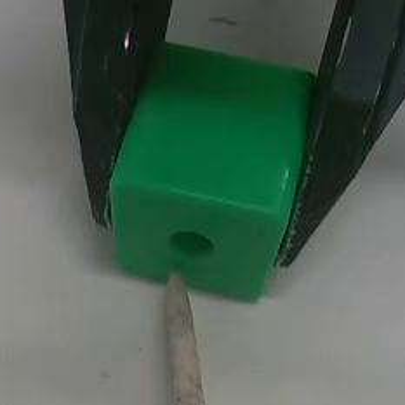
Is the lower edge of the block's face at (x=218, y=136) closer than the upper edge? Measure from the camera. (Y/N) Y
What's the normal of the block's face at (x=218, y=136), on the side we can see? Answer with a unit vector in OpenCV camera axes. x=0.07, y=-0.56, z=-0.82
